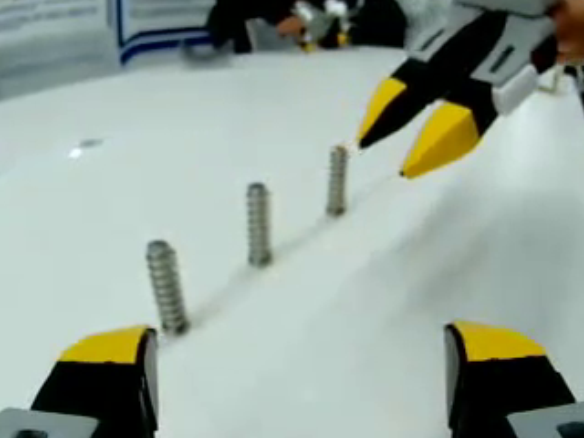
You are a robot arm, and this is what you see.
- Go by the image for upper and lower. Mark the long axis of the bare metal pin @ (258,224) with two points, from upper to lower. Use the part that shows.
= (257,183) and (260,265)
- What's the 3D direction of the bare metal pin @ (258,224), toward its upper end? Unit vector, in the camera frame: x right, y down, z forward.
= (0.02, -0.85, -0.52)
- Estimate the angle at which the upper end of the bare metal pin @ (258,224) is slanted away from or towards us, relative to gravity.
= 1 degree towards
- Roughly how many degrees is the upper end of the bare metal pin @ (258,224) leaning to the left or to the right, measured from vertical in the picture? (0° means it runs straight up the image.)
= 1 degree left
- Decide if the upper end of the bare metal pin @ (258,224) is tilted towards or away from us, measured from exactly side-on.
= towards
